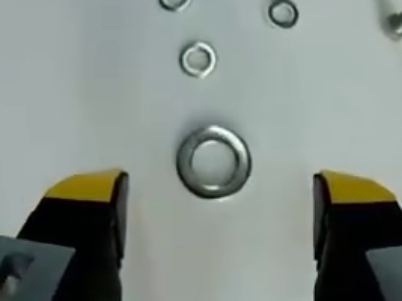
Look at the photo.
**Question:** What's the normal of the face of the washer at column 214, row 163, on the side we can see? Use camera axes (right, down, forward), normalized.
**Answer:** x=-0.03, y=-0.05, z=-1.00

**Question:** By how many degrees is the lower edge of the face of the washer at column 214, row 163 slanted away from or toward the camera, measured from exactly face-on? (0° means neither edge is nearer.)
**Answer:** 1° toward

